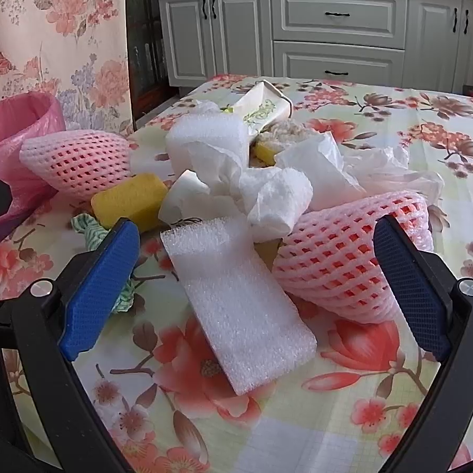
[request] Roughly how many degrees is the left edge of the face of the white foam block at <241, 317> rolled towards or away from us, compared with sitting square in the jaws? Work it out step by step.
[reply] Normal (right, down, forward): [-0.06, -0.57, -0.82]
Line between the fingertips: [1.00, 0.01, -0.06]
Result: away by 1 degree
